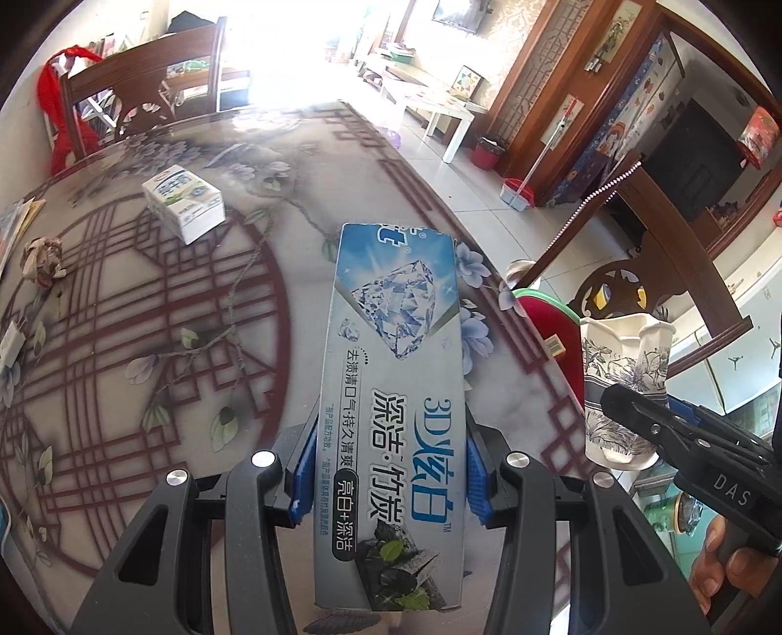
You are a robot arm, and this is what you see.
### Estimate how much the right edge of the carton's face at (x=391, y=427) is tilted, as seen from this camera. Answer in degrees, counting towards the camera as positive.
-4

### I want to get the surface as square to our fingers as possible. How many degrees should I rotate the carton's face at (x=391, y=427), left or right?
Turn it left by 4°.

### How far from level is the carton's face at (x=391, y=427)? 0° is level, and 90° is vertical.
12°.

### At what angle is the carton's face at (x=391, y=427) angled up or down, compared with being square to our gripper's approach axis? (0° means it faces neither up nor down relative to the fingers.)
Up by 39°.

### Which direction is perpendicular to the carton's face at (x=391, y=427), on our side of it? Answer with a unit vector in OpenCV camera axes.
(0.06, -0.44, -0.90)

